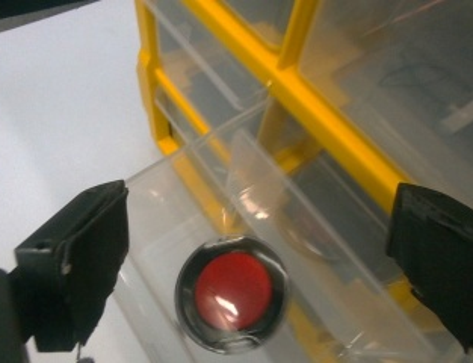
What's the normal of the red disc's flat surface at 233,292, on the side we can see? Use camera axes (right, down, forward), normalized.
x=0.13, y=-0.44, z=-0.89
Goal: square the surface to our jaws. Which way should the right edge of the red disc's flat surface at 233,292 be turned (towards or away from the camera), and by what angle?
Turn it 5 degrees towards the camera.
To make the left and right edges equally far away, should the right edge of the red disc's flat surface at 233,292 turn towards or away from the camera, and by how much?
Turn it 7 degrees towards the camera.
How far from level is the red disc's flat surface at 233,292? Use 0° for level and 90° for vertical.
3 degrees.
